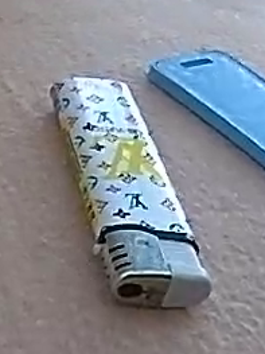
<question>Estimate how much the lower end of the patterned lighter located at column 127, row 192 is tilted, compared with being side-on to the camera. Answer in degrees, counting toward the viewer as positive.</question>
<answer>48</answer>
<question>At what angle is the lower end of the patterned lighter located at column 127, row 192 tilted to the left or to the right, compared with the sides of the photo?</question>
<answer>right by 19 deg</answer>
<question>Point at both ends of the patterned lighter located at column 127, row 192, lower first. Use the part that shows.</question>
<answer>column 167, row 313 and column 83, row 73</answer>
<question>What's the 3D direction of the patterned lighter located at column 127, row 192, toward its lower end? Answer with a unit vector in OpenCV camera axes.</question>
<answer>x=0.22, y=0.64, z=-0.74</answer>
